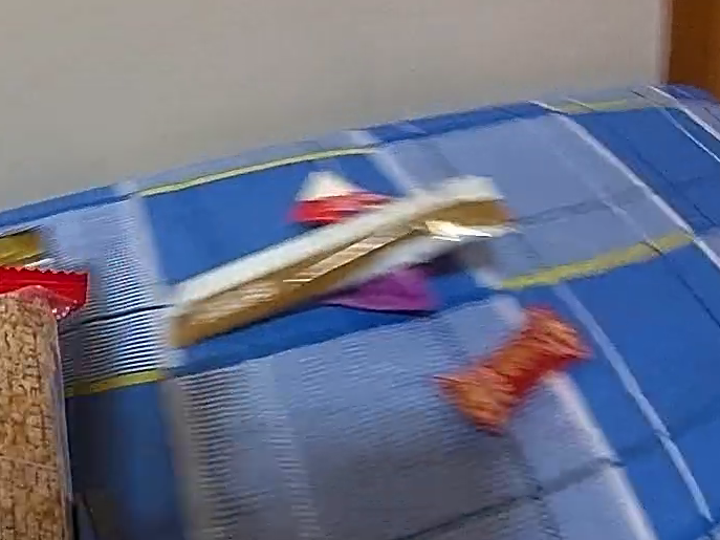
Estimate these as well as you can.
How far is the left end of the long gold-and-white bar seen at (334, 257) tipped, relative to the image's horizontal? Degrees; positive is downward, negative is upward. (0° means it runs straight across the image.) 21
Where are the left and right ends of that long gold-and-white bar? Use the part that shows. (164, 321) and (500, 192)
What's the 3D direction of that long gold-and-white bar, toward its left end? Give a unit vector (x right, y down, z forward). x=-0.94, y=0.34, z=-0.02
